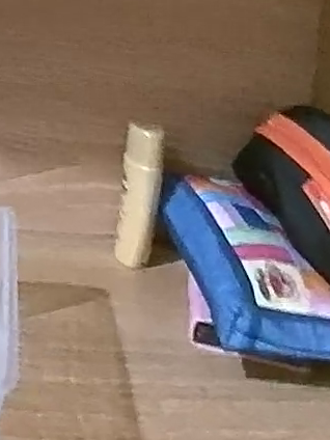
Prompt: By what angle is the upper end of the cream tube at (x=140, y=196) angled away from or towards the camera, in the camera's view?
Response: 20 deg towards the camera

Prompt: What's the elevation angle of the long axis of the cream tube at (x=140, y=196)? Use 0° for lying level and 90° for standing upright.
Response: 89 deg

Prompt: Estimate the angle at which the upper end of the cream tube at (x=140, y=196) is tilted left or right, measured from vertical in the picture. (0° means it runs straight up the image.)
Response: 6 deg right

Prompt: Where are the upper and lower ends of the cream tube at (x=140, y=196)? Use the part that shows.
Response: (x=146, y=124) and (x=131, y=269)

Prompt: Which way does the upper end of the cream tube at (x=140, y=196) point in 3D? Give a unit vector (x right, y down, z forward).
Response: [0.15, -0.92, -0.36]

